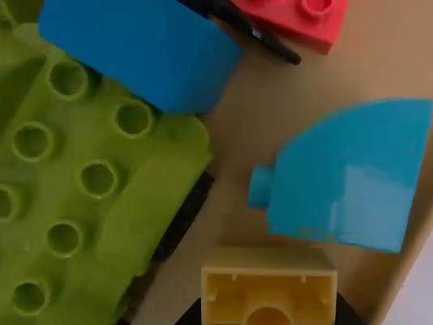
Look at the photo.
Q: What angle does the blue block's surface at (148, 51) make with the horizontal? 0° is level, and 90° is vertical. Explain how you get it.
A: Normal (right, down, forward): x=-0.18, y=0.16, z=-0.97
Up: x=-0.16, y=0.05, z=-0.99
Result: 6 deg
